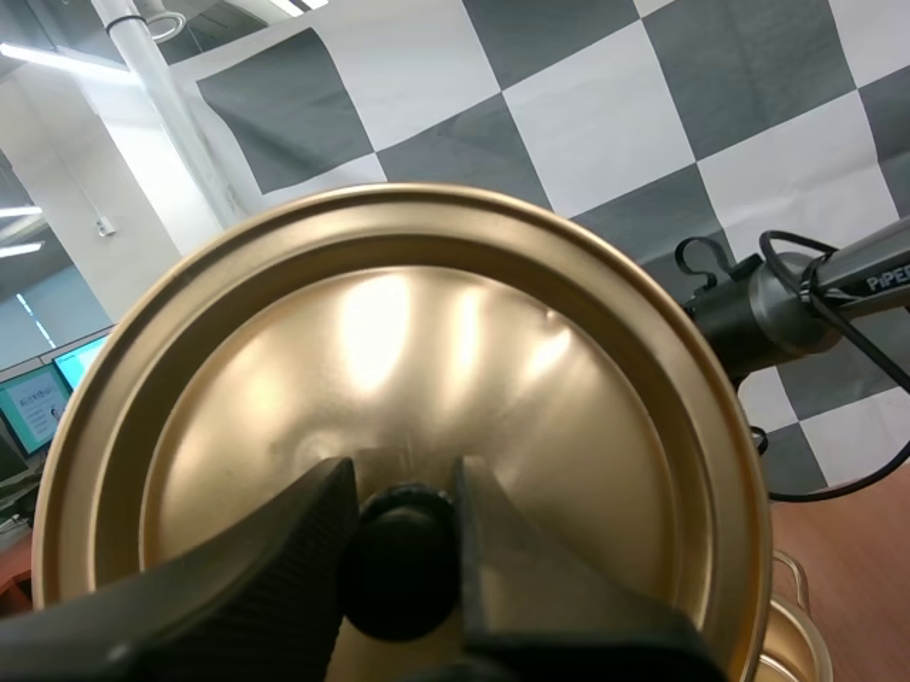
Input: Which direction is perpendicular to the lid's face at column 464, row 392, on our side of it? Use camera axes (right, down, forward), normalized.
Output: (-0.02, -0.14, -0.99)
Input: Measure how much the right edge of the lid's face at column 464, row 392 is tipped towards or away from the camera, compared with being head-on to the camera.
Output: 0°
